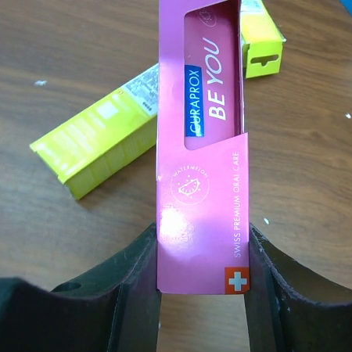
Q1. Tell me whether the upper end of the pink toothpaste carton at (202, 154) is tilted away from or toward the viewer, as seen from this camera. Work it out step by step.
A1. Ends: upper (200, 0); lower (204, 294)
Axis, lower to upper (right, down, forward): (0.01, -0.97, 0.25)
Result: Away.

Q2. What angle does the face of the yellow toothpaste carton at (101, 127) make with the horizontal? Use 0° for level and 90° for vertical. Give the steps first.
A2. Normal (right, down, forward): (0.04, -0.40, -0.91)
Up: (0.09, -0.36, -0.93)
Result: 4 deg.

